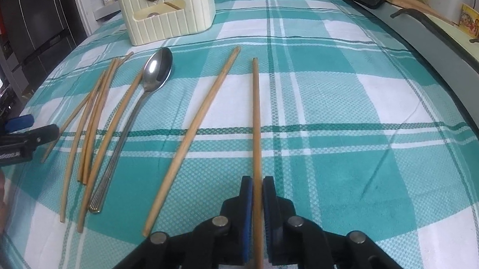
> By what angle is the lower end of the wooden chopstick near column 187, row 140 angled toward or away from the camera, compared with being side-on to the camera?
toward by 37 degrees
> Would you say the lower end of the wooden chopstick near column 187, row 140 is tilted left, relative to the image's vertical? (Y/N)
Y
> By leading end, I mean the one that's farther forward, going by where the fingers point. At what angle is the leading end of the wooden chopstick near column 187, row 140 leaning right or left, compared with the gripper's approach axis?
right by 16 degrees
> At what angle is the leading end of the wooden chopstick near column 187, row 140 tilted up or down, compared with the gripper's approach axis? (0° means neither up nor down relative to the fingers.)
up by 37 degrees
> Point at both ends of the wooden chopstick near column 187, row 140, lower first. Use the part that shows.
column 145, row 236 and column 239, row 47
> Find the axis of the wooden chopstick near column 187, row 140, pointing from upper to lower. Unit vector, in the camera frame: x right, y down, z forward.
[-0.27, 0.78, -0.56]
